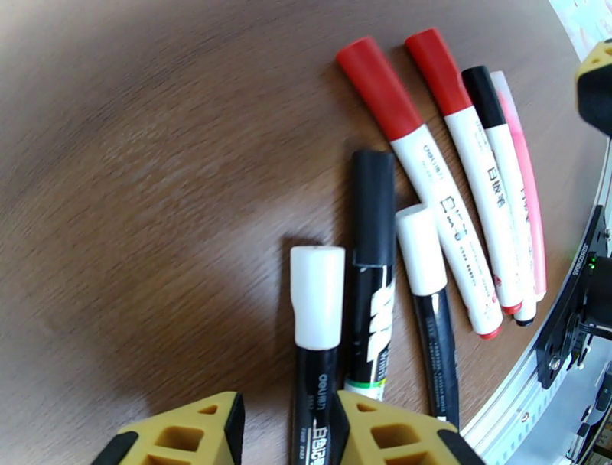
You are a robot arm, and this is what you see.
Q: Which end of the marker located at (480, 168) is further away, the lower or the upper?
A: lower
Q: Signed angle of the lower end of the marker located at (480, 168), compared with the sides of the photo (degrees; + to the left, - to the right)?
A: -18
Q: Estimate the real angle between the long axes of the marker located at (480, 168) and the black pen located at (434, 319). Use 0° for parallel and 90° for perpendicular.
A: 8°
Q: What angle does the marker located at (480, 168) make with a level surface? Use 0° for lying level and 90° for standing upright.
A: 0°
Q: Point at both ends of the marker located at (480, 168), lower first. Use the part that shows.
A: (512, 313) and (419, 32)
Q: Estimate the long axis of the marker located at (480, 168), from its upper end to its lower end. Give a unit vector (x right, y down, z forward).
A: (0.42, 0.89, 0.20)
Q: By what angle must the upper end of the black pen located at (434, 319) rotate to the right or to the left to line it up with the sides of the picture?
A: turn it 8° right
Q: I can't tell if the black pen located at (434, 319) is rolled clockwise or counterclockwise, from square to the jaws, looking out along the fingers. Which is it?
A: CCW
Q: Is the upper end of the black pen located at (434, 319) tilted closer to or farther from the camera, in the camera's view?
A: closer
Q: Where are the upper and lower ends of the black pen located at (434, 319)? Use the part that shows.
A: (411, 206) and (444, 430)
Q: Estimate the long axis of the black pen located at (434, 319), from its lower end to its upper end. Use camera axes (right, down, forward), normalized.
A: (-0.30, -0.94, -0.17)
